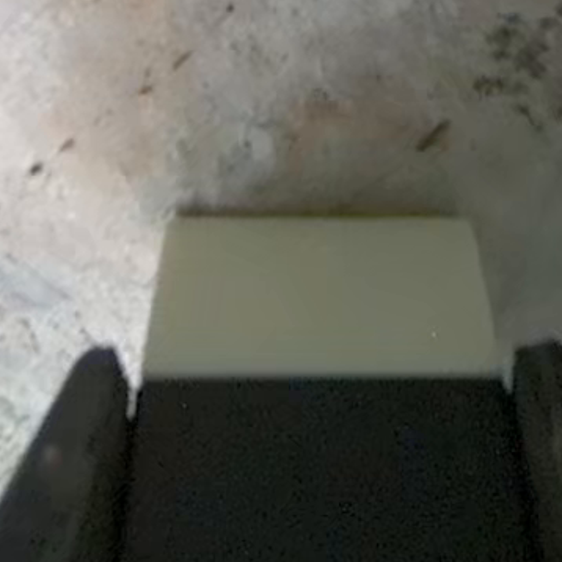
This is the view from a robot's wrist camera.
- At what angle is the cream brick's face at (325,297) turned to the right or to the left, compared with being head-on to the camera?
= Right by 4 degrees.
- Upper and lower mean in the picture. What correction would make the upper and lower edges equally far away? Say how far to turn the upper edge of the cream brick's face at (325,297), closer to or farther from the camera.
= Turn it closer to the camera by 50 degrees.
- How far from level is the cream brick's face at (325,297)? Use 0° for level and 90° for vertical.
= 90 degrees.
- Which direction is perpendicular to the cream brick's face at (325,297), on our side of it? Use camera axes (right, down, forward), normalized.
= x=0.02, y=-0.77, z=-0.63
